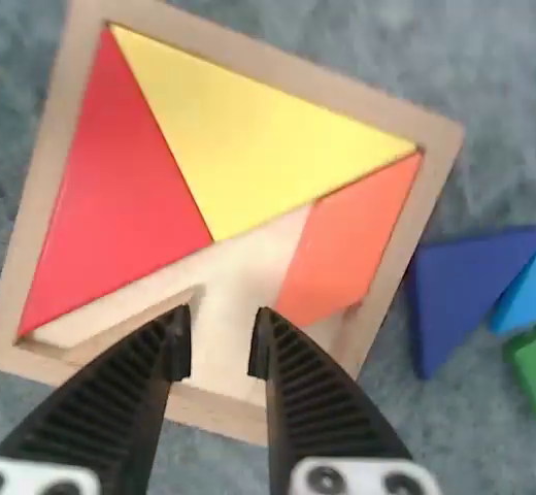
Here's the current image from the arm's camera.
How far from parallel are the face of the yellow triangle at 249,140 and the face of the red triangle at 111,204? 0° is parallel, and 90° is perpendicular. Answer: 1 deg
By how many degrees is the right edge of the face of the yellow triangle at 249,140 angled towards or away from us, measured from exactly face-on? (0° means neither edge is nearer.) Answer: away by 9 deg
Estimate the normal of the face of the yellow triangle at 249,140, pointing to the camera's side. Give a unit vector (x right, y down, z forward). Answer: x=0.19, y=0.21, z=-0.96
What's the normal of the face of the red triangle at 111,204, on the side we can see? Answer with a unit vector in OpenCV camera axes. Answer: x=0.17, y=0.21, z=-0.96
